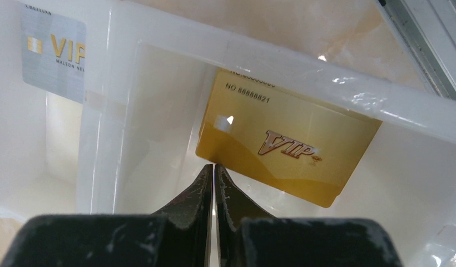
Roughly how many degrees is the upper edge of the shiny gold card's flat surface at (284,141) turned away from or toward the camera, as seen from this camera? toward by 21°
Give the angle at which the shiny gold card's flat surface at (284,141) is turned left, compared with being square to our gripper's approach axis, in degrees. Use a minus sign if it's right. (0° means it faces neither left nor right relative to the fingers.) 17
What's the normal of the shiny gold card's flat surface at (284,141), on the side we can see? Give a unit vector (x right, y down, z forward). (-0.22, 0.32, -0.92)
